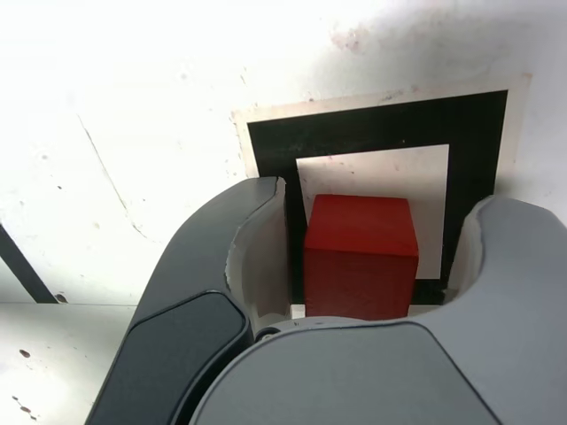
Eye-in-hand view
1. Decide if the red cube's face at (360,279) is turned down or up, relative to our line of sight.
Down
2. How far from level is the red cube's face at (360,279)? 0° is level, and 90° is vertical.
4 degrees
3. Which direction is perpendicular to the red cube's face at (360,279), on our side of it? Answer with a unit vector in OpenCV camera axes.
(-0.18, 0.47, -0.86)
